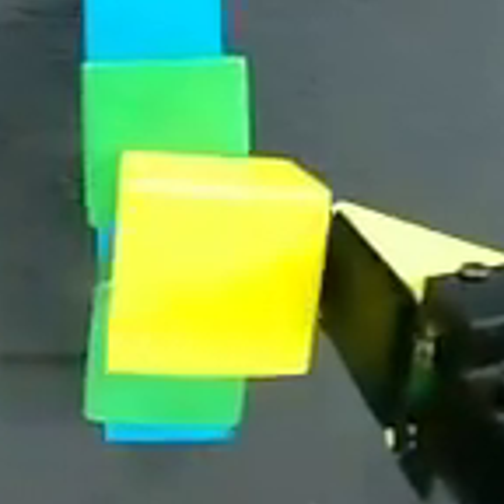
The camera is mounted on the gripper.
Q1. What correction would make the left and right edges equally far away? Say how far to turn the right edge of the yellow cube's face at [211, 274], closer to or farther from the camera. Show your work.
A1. Normal (right, down, forward): x=0.19, y=0.27, z=-0.94
Result: Turn it closer to the camera by 8°

